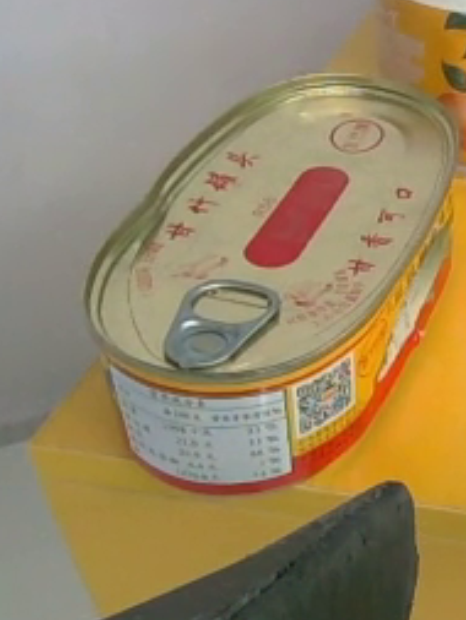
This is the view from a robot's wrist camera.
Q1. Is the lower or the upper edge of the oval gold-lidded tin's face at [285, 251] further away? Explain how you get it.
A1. Normal (right, down, forward): x=-0.10, y=-0.77, z=-0.63
Result: Upper

